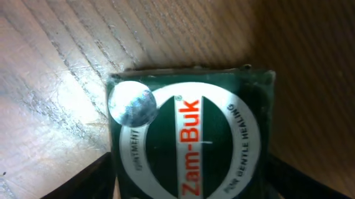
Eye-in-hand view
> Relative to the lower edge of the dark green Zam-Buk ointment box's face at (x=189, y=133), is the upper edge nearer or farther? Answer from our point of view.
Nearer
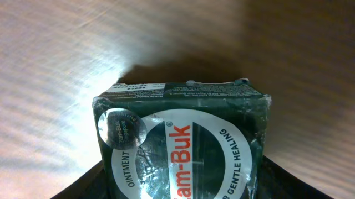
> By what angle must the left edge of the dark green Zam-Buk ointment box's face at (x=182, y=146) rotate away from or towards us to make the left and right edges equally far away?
Turn it 1 degree towards us
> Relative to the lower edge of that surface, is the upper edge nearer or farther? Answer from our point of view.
Nearer
